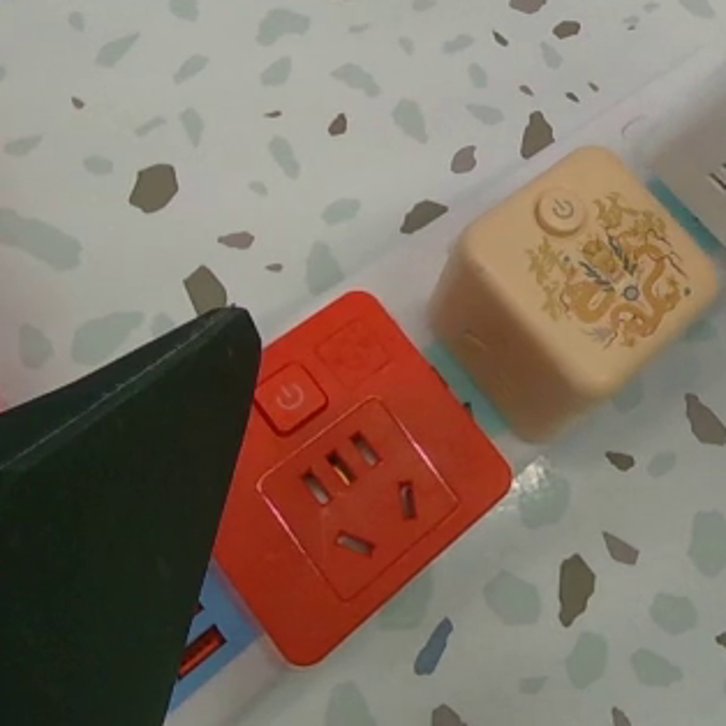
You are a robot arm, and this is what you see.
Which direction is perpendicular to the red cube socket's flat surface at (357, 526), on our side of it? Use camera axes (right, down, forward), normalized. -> x=0.10, y=-0.28, z=-0.95
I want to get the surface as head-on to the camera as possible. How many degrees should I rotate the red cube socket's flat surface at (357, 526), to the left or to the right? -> turn it 6° left
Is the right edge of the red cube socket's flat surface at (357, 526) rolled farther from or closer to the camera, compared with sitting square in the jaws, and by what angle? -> 16° farther
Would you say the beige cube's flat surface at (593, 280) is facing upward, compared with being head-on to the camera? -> yes
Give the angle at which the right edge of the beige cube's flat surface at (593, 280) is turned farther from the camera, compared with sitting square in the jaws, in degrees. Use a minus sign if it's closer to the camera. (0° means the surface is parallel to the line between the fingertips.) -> 15
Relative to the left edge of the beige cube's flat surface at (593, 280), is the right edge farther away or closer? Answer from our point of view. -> farther away
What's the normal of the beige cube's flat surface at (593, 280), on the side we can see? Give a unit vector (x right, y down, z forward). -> x=0.08, y=-0.29, z=-0.95
